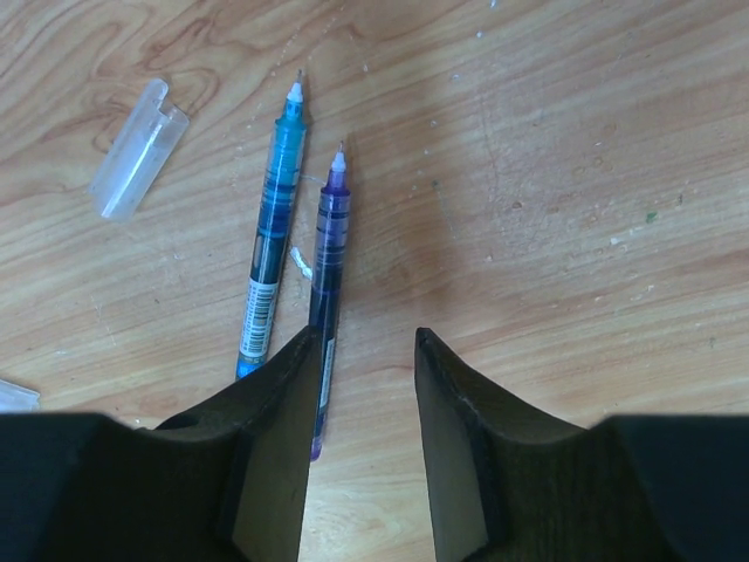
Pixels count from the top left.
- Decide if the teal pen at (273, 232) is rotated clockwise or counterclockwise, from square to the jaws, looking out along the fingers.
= CW.
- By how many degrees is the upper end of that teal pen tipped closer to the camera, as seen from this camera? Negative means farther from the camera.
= 24
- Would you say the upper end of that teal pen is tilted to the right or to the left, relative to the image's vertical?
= Right.
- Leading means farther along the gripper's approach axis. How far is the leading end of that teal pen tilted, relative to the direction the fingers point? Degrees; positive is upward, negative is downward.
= 66
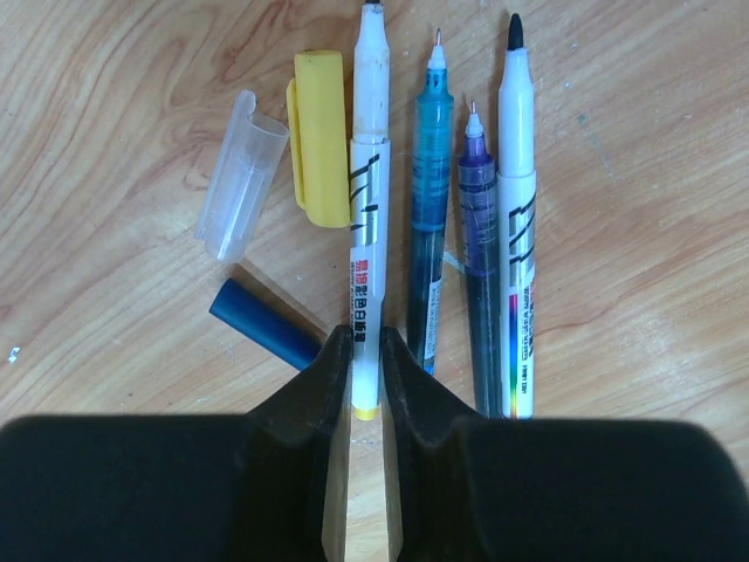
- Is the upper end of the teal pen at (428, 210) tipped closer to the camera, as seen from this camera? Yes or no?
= Yes.
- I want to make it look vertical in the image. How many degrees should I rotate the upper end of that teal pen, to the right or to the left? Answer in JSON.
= {"turn": "left", "degrees": 3}
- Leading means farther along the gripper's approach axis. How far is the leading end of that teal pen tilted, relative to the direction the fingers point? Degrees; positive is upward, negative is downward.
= 73
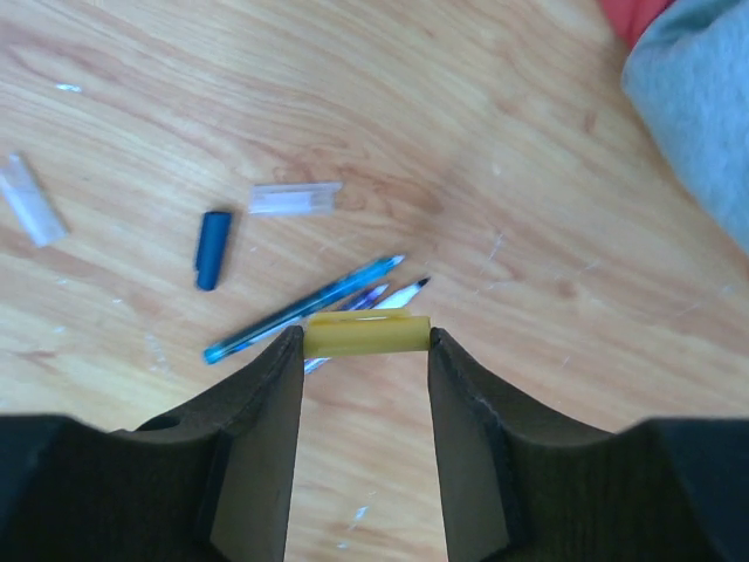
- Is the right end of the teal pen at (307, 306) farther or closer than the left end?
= Closer.
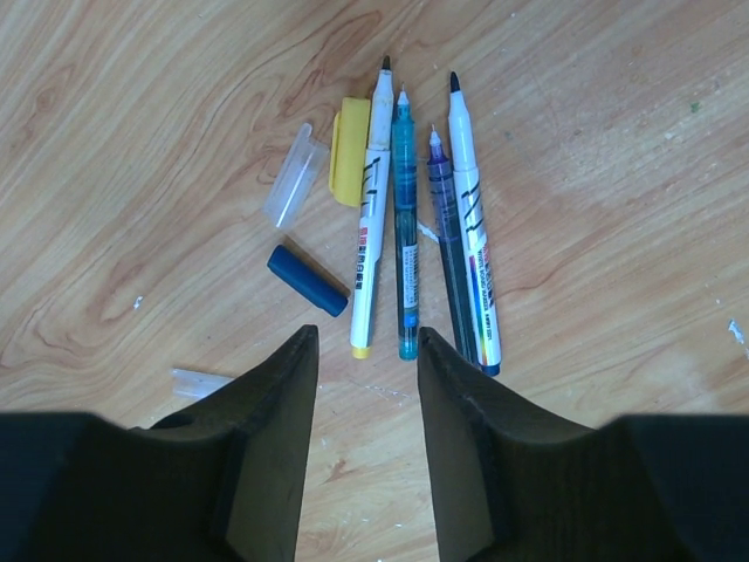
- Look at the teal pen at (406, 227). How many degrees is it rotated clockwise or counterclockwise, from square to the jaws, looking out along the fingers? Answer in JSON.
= {"direction": "CCW", "degrees": 4}
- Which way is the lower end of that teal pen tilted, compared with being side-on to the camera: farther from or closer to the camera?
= Farther.
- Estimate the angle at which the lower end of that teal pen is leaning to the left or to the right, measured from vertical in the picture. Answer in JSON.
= {"direction": "right", "degrees": 2}
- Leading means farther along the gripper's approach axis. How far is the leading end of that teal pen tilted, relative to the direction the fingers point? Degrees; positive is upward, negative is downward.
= 64
